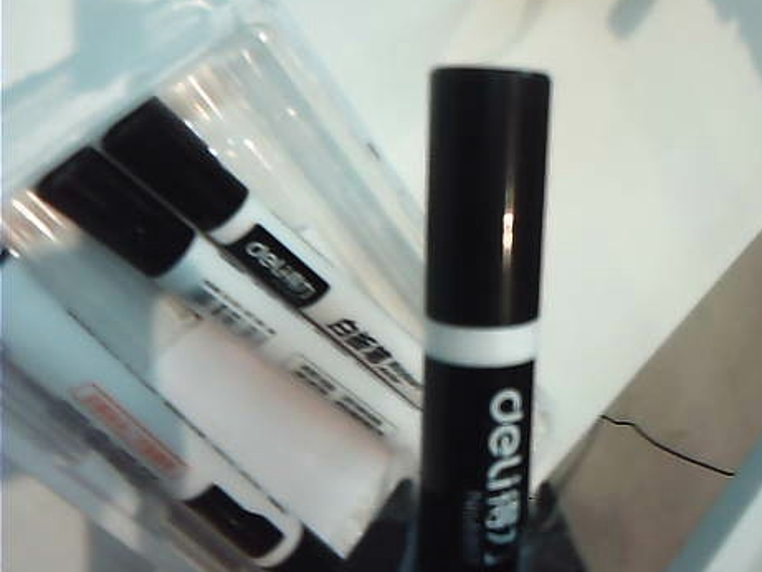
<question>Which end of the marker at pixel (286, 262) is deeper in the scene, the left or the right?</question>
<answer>the right end</answer>
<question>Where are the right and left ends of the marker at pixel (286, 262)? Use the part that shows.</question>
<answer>(435, 388) and (120, 120)</answer>
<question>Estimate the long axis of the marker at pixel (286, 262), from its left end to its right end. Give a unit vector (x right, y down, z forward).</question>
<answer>(0.61, 0.58, 0.55)</answer>
